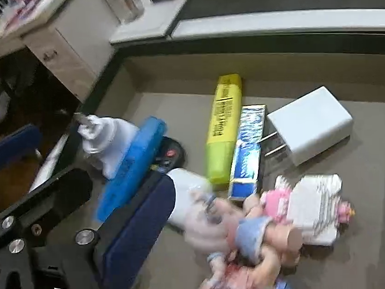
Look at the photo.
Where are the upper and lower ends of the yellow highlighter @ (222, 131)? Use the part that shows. (230, 73) and (216, 189)
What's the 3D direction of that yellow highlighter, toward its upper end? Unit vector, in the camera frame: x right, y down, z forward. x=0.16, y=-0.86, z=0.48
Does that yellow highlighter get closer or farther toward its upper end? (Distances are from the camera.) farther
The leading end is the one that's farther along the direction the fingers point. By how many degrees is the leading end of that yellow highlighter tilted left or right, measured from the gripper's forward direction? 2 degrees left
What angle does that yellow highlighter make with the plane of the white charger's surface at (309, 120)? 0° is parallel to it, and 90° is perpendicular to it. 3 degrees
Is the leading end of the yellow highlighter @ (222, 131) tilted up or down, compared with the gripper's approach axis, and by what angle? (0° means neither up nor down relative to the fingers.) 35 degrees up
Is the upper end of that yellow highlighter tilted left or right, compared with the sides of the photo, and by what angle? 7 degrees right
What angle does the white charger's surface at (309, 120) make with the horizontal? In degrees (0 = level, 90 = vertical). 5 degrees
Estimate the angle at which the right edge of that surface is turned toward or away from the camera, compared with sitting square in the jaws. 6 degrees toward the camera
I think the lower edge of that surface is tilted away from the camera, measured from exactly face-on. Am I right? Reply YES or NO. NO
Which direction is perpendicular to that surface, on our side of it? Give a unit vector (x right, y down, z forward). x=-0.38, y=-0.47, z=-0.80
